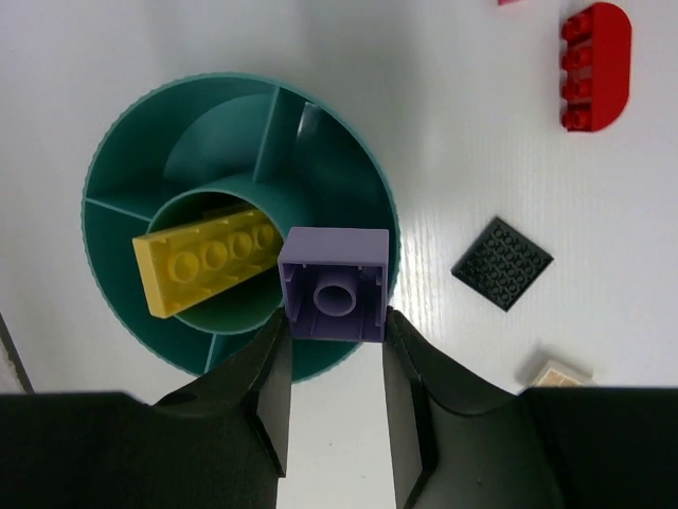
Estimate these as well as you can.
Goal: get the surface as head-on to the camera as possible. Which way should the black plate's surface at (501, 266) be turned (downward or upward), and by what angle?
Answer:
Turn it up by 18°
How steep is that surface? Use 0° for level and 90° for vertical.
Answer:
1°
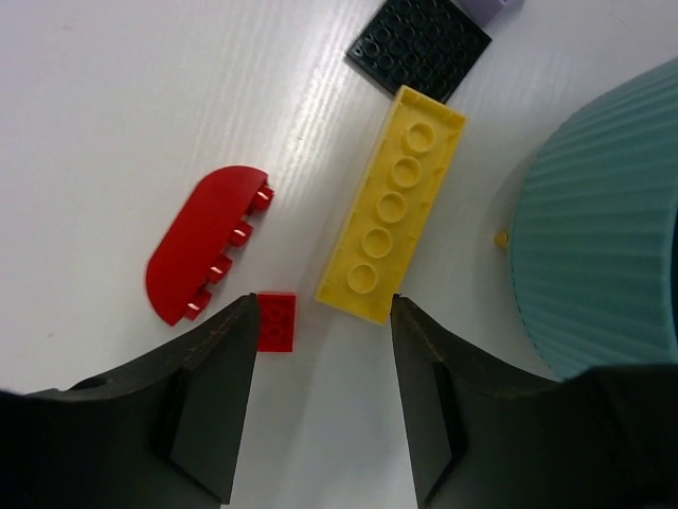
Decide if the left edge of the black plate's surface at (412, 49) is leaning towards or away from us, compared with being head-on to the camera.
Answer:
Towards
